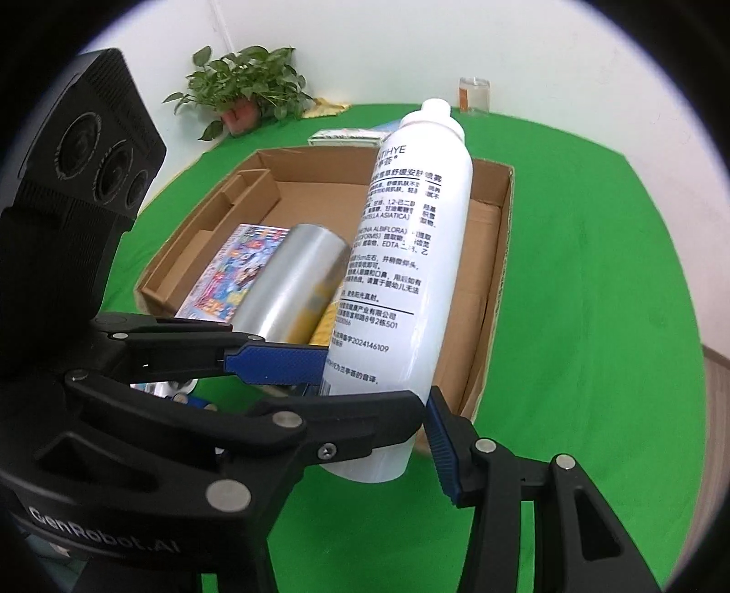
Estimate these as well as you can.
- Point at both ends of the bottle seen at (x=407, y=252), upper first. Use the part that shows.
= (x=436, y=98) and (x=371, y=408)
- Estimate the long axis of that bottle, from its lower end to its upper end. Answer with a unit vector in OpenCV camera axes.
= (0.23, -0.97, 0.13)
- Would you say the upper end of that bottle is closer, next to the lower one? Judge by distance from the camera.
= no
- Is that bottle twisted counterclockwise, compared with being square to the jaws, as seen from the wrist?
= no
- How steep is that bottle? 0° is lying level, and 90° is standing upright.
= 25 degrees
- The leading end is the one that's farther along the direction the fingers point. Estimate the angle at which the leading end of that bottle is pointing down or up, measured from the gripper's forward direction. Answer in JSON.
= {"direction": "up", "degrees": 72}
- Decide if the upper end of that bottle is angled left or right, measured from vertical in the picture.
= right
